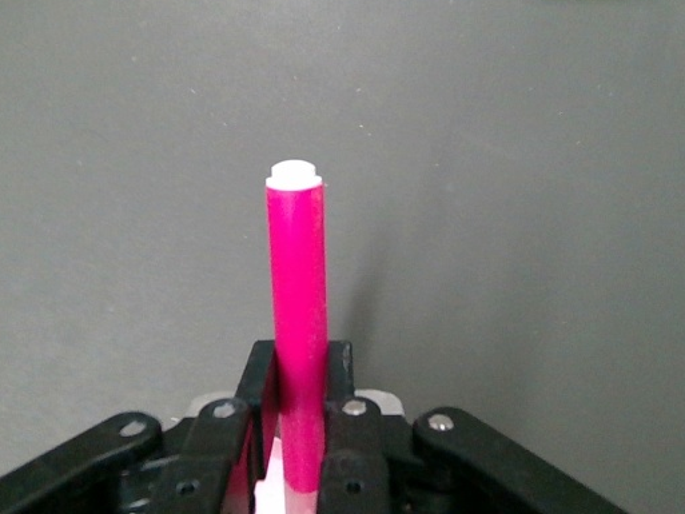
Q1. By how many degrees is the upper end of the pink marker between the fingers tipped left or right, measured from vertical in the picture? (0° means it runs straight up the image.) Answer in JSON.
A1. {"direction": "left", "degrees": 3}

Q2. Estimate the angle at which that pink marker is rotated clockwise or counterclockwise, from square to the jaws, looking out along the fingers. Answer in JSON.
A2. {"direction": "counterclockwise", "degrees": 1}

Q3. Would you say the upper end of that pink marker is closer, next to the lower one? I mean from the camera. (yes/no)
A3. Yes

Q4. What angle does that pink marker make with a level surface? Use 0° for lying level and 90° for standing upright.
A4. 29 degrees

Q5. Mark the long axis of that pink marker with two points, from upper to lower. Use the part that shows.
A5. (292, 160) and (308, 513)

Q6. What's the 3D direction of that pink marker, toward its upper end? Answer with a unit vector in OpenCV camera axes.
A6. (-0.03, -0.96, -0.28)

